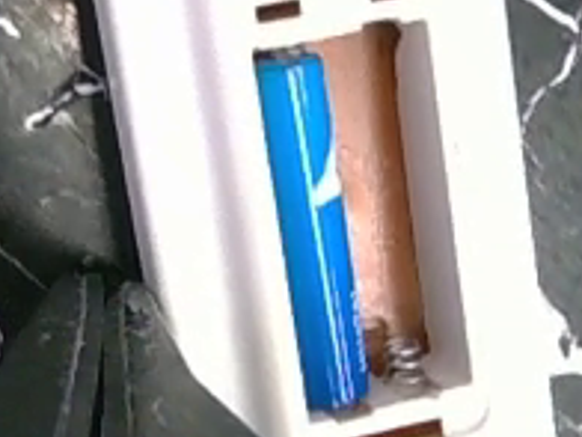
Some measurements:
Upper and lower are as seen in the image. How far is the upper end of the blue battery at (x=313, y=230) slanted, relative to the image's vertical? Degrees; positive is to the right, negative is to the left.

-9

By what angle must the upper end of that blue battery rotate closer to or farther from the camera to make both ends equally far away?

turn it 13° farther from the camera

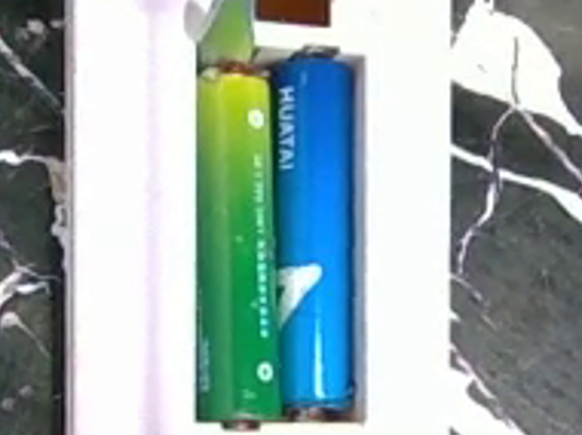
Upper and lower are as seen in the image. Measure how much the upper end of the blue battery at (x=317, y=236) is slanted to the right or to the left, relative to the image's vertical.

1° right

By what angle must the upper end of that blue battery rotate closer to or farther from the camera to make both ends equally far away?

turn it 10° closer to the camera

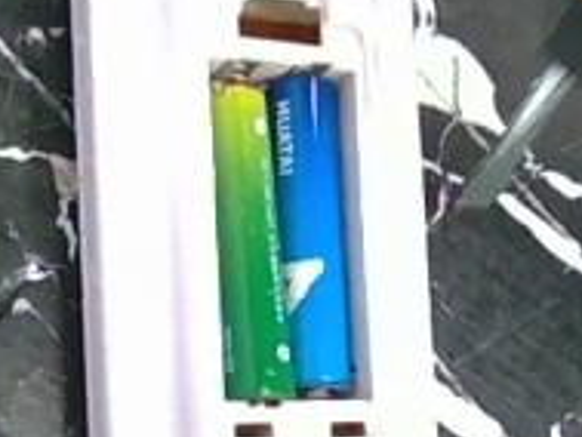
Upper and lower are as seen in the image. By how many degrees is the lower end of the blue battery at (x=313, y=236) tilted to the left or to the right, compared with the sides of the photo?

6° right

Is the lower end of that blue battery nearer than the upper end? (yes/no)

yes

